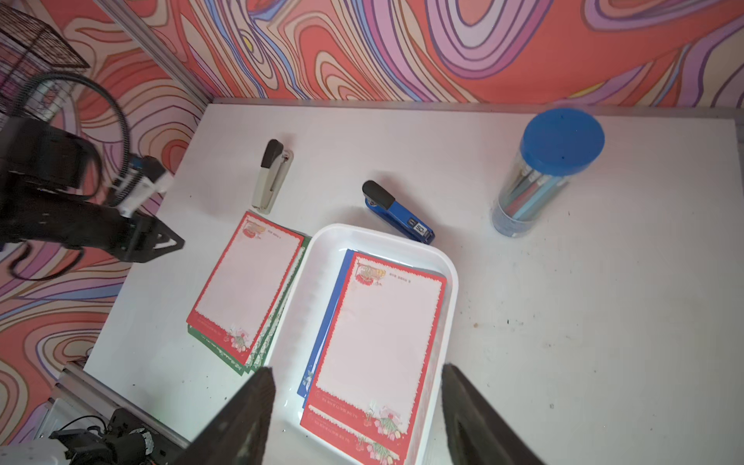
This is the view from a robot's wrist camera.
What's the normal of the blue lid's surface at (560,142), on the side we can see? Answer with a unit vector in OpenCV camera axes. (-0.33, -0.29, -0.90)
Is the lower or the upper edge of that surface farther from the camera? Upper.
